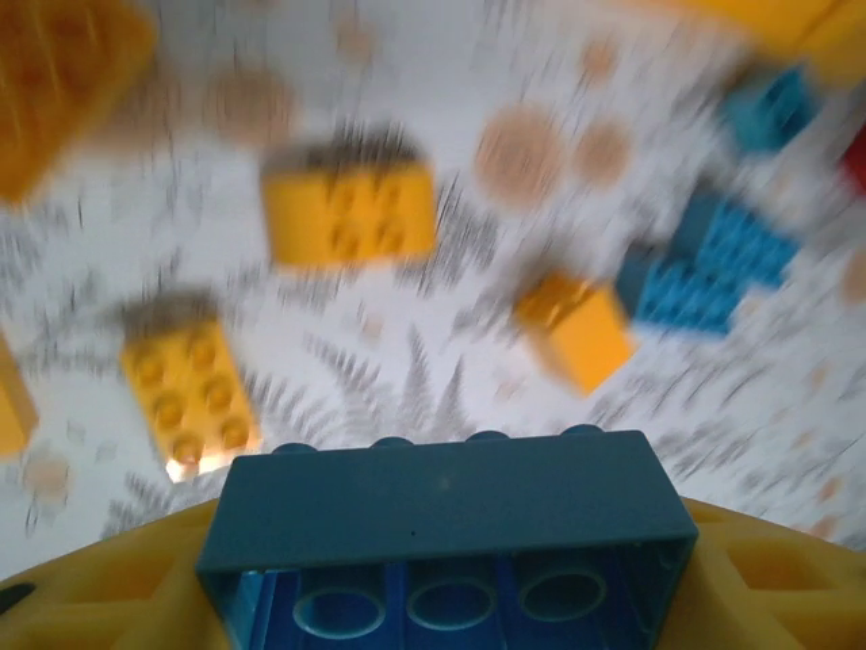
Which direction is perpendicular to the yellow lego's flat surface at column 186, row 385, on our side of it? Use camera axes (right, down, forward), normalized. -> (0.37, 0.26, -0.89)
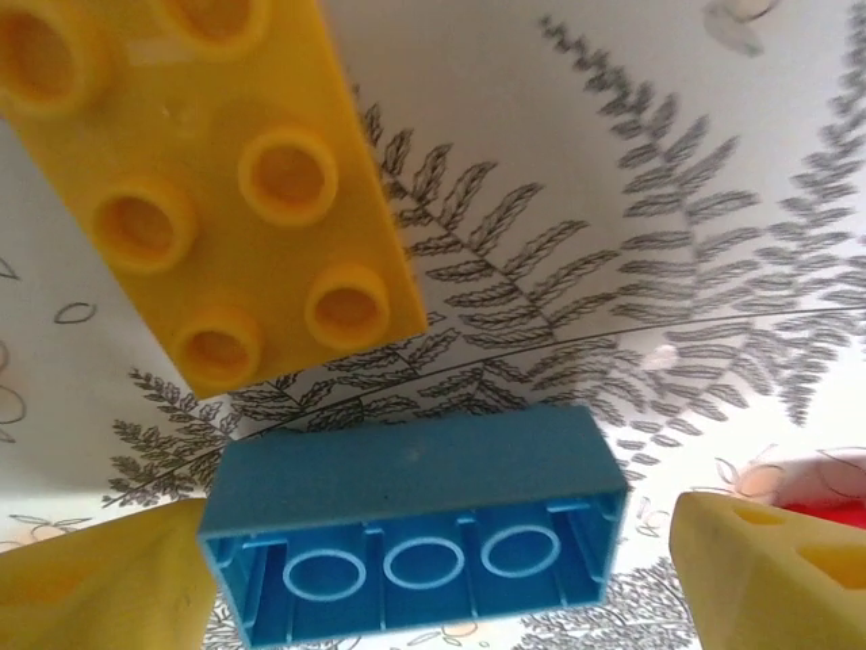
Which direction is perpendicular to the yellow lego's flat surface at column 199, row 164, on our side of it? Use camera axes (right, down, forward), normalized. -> (0.11, 0.51, -0.85)
